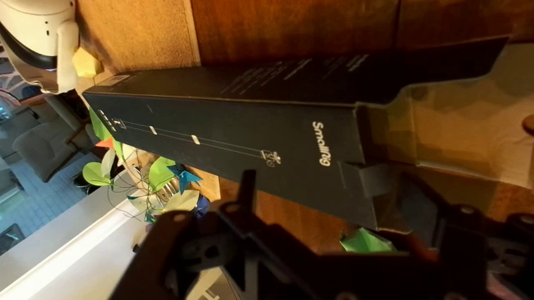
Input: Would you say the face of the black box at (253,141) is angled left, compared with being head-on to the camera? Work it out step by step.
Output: Normal (right, down, forward): [-0.61, 0.58, -0.53]
Result: yes
